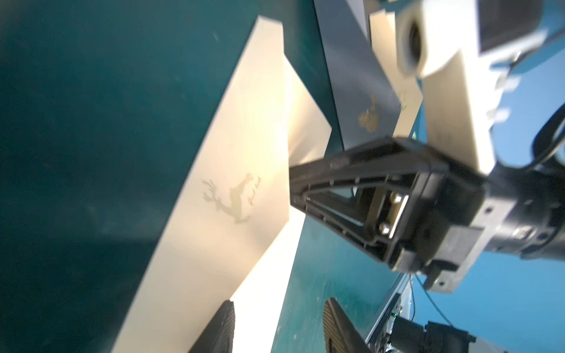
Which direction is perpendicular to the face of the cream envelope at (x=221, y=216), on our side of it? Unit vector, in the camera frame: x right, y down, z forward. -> (0.72, 0.09, -0.69)
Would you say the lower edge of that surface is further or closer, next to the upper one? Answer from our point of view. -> further
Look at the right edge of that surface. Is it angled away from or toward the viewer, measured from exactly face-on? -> away from the viewer
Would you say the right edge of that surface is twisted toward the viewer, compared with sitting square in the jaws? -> no
